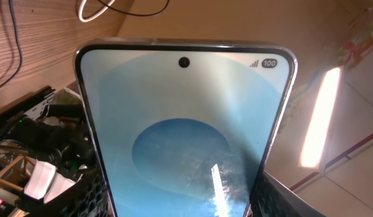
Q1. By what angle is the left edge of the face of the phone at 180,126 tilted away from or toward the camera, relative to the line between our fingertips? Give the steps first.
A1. Normal (right, down, forward): [0.01, 0.43, -0.90]
Line between the fingertips: [1.00, 0.01, 0.03]
Result: away from the camera by 1°

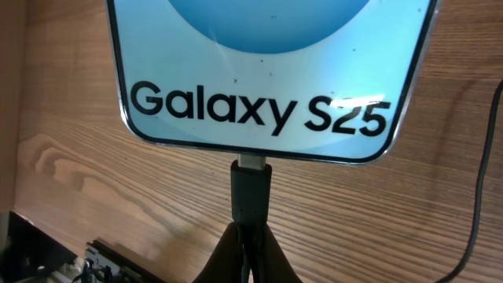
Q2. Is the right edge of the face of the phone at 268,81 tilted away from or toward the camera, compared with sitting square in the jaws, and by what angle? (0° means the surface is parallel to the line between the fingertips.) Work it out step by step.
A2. Normal (right, down, forward): [-0.11, 0.34, -0.93]
Line between the fingertips: [1.00, 0.01, 0.00]
Result: toward the camera by 7°

